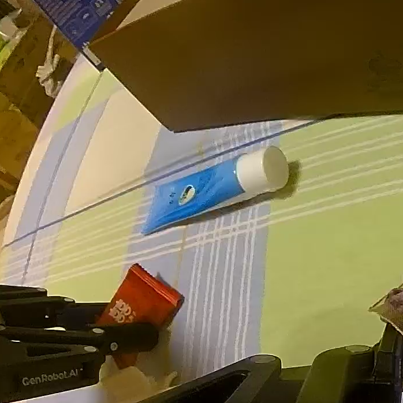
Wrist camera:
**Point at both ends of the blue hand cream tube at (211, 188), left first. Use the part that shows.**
(136, 217) and (287, 161)

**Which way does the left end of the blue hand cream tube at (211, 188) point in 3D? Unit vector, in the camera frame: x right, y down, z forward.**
x=-0.58, y=0.19, z=0.79

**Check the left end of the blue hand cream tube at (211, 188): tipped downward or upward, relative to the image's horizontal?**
Down

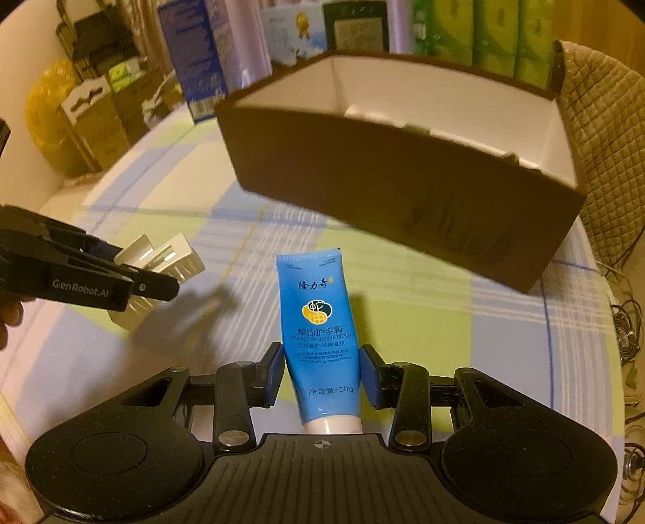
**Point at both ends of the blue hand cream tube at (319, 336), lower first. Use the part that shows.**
(333, 422) and (306, 250)

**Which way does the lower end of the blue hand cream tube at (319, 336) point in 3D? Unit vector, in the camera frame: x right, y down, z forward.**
x=0.14, y=0.71, z=-0.69

